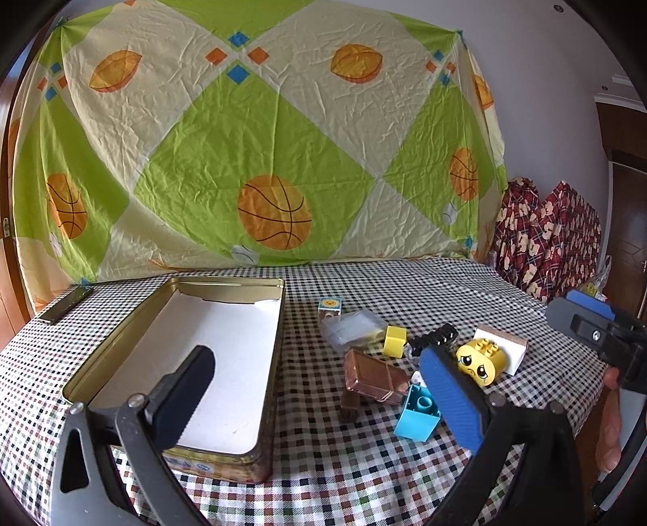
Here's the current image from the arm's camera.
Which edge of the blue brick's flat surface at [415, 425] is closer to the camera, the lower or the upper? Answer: upper
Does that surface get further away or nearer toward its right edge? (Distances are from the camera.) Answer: nearer
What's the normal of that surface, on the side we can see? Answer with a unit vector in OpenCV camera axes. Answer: x=-0.42, y=0.25, z=-0.87
